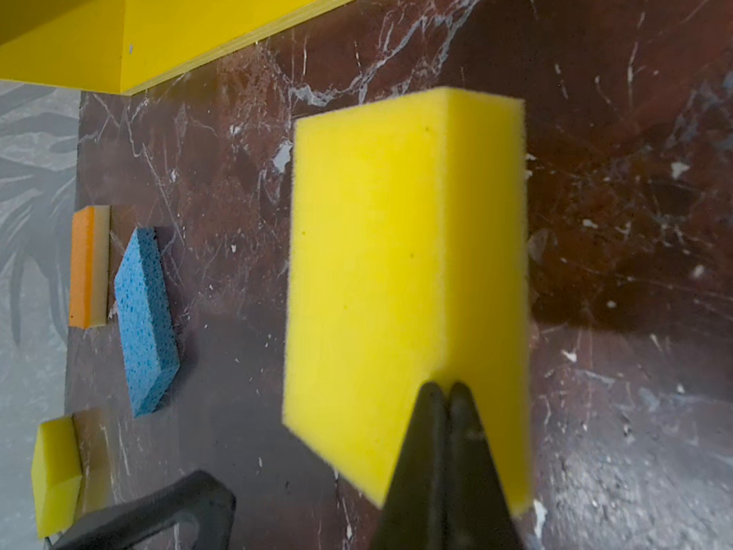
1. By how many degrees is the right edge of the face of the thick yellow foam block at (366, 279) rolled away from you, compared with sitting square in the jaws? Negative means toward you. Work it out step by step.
Normal (right, down, forward): x=-0.83, y=0.08, z=-0.55
Line between the fingertips: x=0.99, y=0.01, z=-0.14
Result: -48
